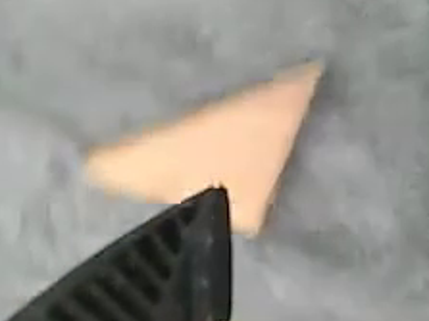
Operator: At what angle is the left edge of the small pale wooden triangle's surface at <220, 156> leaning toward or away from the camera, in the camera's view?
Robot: 3° away.
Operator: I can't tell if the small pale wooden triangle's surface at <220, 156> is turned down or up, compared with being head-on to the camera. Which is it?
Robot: Down.
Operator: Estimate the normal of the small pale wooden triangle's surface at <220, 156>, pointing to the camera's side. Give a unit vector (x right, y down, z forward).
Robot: [-0.06, 0.28, -0.96]
